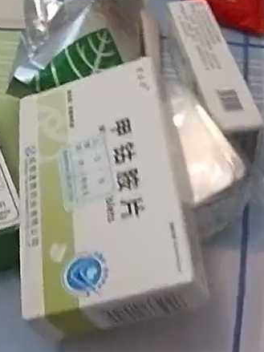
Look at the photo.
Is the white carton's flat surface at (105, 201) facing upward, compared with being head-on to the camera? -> yes
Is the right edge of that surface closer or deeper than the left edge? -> closer
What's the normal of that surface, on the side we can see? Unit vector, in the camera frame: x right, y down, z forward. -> [-0.31, -0.51, -0.80]
